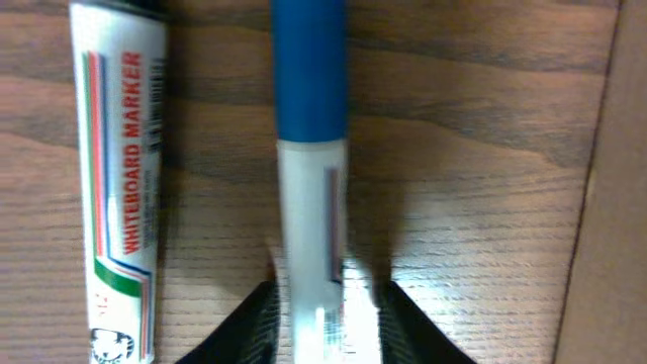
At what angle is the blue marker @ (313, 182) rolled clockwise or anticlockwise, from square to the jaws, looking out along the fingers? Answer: 1° anticlockwise
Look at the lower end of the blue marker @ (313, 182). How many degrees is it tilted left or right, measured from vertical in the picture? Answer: 1° right
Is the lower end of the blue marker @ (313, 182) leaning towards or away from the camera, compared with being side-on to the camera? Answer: Away from the camera
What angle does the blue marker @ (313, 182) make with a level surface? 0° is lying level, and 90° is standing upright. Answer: 1°
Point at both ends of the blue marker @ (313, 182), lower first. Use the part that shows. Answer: (316, 363) and (310, 0)
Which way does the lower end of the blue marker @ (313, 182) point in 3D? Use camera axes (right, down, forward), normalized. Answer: (0.01, 0.95, 0.30)
